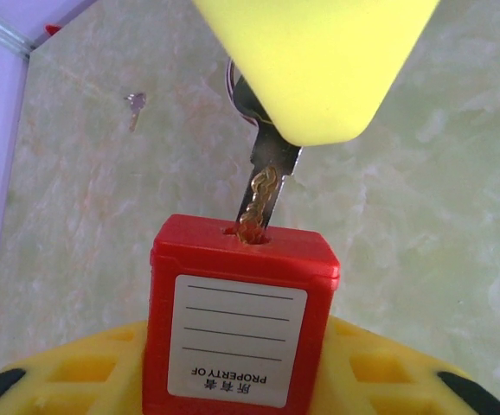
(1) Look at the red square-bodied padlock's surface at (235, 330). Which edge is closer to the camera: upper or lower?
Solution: Upper.
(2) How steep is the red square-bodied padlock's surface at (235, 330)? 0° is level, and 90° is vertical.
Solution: 41°.
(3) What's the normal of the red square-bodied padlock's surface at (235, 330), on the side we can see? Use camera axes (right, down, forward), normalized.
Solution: x=0.01, y=0.23, z=-0.97
